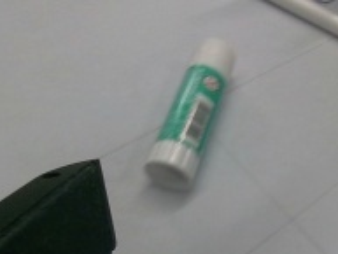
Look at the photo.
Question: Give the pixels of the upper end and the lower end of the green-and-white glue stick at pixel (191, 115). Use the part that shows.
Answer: (221, 40) and (163, 187)

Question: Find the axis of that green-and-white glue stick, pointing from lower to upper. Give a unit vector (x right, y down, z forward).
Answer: (0.33, -0.75, 0.57)

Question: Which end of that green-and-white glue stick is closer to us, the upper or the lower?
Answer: lower

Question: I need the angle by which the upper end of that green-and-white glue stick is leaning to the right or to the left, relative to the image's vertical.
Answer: right by 21 degrees

